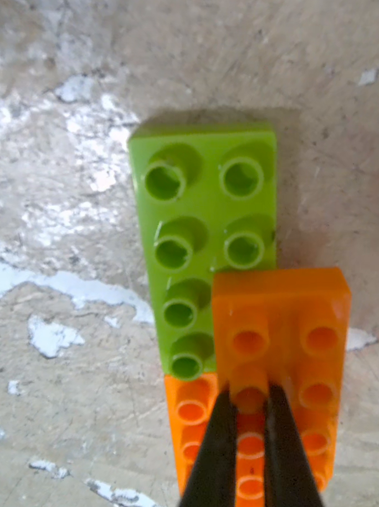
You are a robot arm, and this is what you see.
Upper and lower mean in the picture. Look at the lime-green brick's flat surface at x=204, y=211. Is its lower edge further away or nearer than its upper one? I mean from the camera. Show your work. Normal (right, down, forward): x=-0.07, y=0.49, z=-0.87
Result: further away
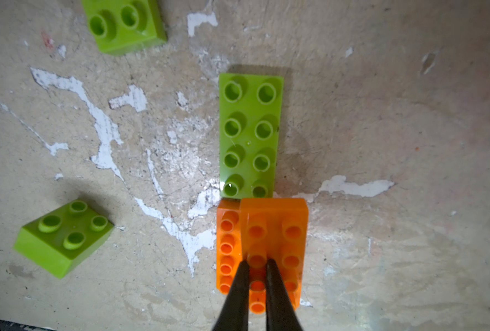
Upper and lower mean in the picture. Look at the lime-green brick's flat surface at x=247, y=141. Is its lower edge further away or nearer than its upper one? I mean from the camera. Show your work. Normal (right, down, forward): x=-0.16, y=0.32, z=-0.93
Result: further away
